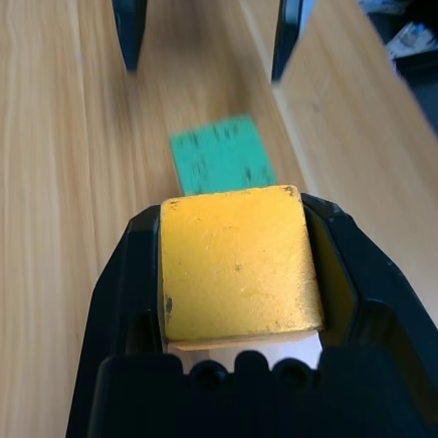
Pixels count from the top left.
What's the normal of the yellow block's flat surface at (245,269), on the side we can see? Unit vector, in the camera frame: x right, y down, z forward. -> x=-0.06, y=-0.39, z=-0.92
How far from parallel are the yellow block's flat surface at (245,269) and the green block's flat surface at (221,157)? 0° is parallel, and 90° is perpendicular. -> 3°
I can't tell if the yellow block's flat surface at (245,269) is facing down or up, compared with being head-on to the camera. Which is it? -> Up
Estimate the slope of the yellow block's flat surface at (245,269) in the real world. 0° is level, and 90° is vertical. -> 3°
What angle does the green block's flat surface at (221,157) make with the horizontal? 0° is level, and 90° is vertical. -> 2°
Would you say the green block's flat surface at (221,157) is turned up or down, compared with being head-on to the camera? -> Up
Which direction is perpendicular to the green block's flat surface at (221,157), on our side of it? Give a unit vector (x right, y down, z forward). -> x=-0.01, y=-0.42, z=-0.91
